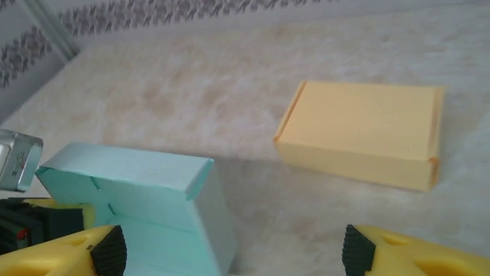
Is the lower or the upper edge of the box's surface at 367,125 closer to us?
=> the lower edge
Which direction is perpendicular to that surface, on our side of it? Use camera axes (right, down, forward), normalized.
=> x=-0.28, y=-0.68, z=-0.68
